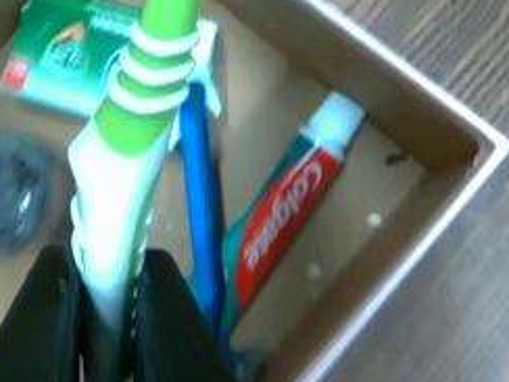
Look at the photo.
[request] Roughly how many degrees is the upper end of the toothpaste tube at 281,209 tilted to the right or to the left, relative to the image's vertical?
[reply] 32 deg right.
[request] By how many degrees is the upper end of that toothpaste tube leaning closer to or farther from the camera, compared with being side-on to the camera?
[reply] 3 deg closer.
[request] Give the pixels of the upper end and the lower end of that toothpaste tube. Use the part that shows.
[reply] 351,100 and 210,322
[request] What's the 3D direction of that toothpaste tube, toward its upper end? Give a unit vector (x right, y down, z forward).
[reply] x=0.54, y=-0.84, z=-0.06
